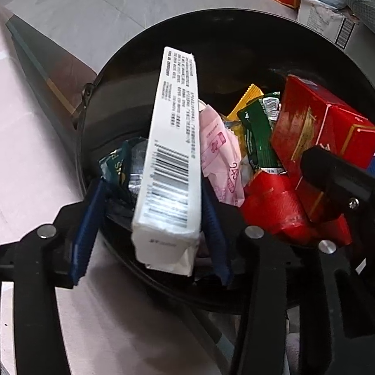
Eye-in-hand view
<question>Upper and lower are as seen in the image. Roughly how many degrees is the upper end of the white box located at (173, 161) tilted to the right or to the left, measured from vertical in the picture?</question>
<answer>5 degrees right</answer>
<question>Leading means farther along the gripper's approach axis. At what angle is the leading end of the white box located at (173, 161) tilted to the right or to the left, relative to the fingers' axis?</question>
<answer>8 degrees right</answer>
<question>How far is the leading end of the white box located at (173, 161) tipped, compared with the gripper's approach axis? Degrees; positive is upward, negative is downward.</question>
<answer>27</answer>
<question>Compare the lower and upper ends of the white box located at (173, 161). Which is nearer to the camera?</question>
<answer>lower</answer>
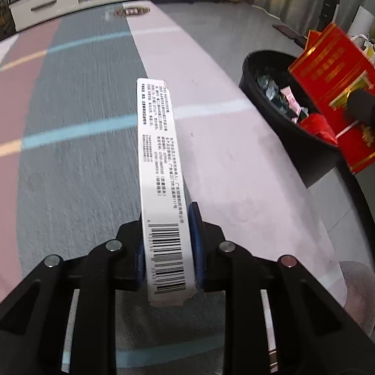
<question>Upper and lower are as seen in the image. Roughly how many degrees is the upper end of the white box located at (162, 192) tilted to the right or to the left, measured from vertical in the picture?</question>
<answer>5 degrees left</answer>
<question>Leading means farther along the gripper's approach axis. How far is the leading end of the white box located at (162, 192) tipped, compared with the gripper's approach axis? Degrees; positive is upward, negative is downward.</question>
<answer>46</answer>
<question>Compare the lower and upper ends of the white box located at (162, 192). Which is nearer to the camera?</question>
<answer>lower</answer>
